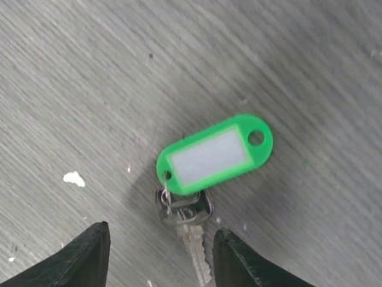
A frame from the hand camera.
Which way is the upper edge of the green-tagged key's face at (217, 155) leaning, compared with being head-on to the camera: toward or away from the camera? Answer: Toward the camera
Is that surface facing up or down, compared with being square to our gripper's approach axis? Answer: Up
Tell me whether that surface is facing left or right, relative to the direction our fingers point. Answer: Left
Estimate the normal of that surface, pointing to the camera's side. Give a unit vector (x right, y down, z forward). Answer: (-0.13, 0.18, -0.97)
